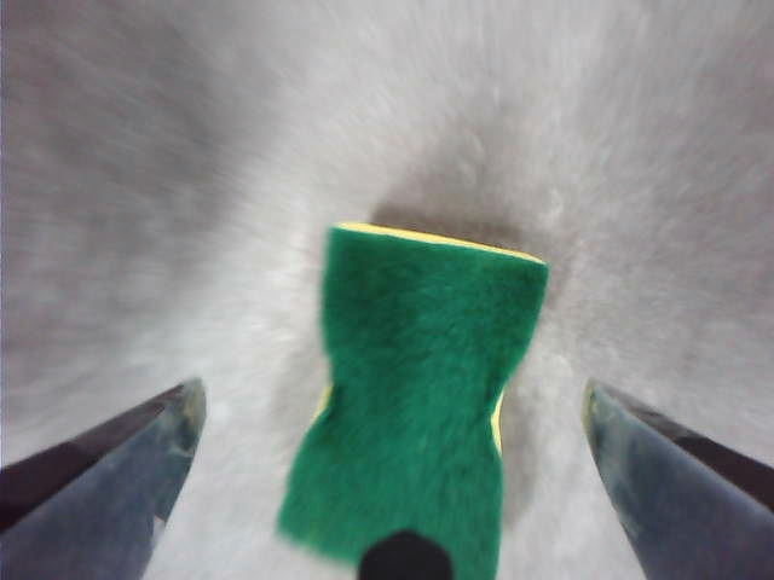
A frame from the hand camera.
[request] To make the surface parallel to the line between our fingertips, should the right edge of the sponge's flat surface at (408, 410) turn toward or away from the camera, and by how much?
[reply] Turn it away from the camera by 10 degrees
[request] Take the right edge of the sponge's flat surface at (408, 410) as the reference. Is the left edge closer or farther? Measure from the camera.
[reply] Farther
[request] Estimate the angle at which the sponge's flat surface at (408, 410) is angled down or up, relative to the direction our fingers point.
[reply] Up by 20 degrees
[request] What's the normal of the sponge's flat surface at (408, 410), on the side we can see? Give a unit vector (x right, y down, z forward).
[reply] (-0.19, 0.01, -0.98)
